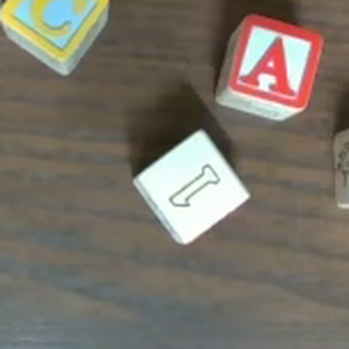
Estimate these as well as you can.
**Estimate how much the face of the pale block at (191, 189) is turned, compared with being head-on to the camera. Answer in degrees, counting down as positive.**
-1

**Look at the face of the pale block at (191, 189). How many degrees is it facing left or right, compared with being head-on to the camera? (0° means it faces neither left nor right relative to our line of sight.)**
Right by 6 degrees.

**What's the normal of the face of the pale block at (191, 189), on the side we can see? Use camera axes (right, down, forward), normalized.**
x=0.09, y=-0.04, z=-1.00

